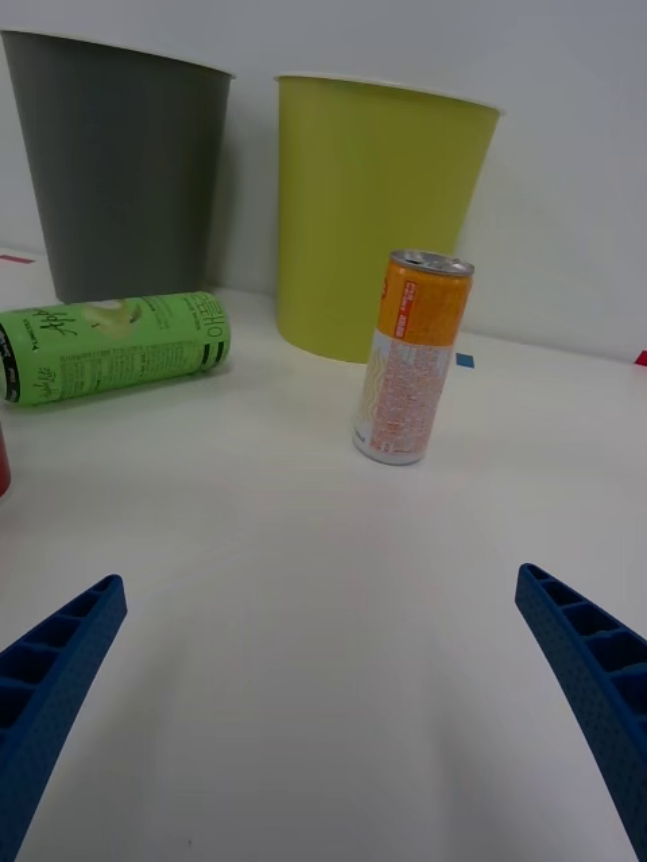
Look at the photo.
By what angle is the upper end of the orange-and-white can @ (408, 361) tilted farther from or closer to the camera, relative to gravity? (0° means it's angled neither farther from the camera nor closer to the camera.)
0 deg
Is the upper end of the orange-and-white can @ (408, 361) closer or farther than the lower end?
Closer
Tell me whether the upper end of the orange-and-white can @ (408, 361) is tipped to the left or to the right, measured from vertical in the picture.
To the right
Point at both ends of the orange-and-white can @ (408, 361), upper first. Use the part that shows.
(433, 252) and (385, 463)
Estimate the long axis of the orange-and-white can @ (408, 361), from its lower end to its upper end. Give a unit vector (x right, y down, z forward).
[0.13, -0.86, -0.50]
